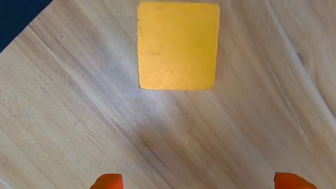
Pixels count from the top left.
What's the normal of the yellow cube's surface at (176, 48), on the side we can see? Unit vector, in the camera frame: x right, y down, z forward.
x=-0.04, y=0.14, z=-0.99

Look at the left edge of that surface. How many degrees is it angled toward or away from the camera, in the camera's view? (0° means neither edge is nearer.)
1 degree away.

